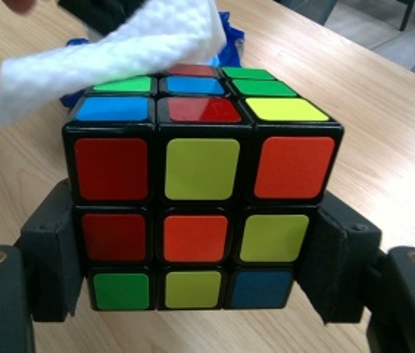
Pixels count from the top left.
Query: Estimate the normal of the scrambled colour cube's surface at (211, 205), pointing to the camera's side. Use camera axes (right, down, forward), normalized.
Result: x=0.15, y=0.46, z=-0.88
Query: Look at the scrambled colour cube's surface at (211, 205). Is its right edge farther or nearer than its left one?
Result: Farther
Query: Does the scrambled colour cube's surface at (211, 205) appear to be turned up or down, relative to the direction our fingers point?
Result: Down
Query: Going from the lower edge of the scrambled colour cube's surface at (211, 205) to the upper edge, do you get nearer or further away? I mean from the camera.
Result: Nearer
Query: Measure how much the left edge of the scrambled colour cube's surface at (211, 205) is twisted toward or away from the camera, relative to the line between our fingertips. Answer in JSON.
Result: {"direction": "none", "degrees": 0}
